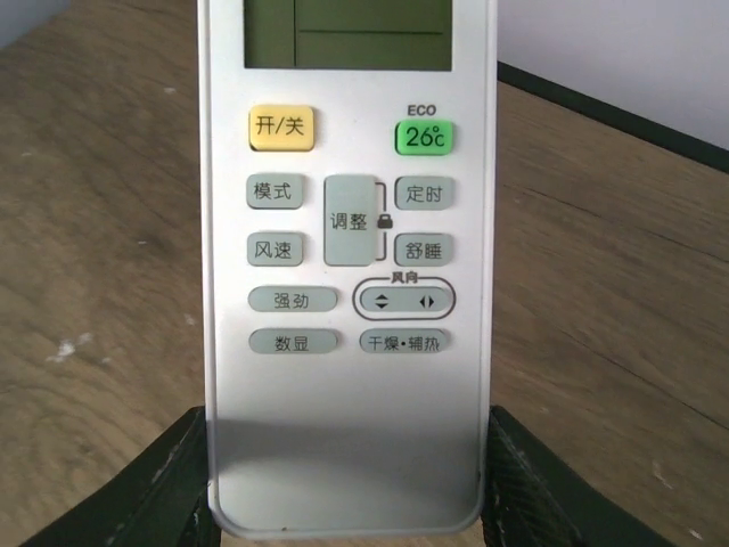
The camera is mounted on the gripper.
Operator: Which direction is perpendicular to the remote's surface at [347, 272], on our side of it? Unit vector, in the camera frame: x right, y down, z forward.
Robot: (0.05, 0.07, -1.00)
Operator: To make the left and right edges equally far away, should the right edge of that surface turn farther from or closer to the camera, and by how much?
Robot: turn it 1 degree closer to the camera
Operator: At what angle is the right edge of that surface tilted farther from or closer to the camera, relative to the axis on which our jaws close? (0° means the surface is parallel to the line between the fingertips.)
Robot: 4 degrees farther from the camera
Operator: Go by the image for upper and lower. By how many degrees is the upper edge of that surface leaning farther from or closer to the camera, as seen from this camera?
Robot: 4 degrees closer to the camera
